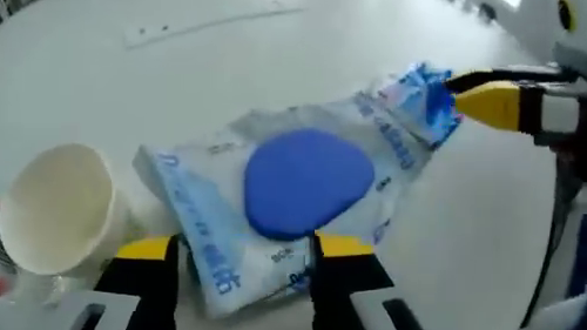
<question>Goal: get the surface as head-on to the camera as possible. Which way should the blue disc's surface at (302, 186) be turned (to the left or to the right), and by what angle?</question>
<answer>turn it 17 deg left</answer>
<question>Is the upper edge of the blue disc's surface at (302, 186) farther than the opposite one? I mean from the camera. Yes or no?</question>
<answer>yes</answer>
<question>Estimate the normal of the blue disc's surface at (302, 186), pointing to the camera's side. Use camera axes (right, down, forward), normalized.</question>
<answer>(0.24, -0.48, -0.84)</answer>
